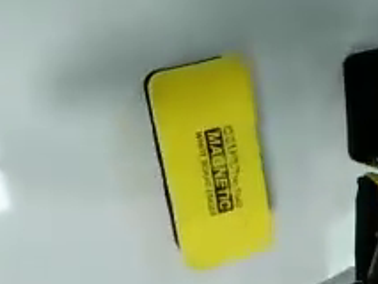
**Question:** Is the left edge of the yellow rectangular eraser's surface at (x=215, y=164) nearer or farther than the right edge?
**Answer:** nearer

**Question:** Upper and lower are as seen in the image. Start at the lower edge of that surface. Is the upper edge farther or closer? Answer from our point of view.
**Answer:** closer

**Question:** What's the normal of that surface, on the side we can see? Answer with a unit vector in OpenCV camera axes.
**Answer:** x=0.20, y=0.20, z=-0.96

